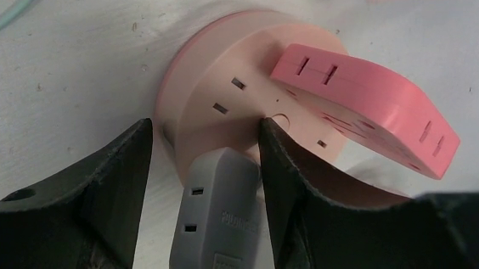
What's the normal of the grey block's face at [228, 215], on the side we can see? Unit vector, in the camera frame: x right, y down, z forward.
x=0.73, y=-0.12, z=-0.67
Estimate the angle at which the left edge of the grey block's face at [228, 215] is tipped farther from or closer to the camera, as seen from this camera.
45° closer to the camera
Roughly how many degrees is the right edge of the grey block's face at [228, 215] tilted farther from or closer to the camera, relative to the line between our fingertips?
44° farther from the camera
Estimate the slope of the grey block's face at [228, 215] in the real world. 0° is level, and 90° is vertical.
39°
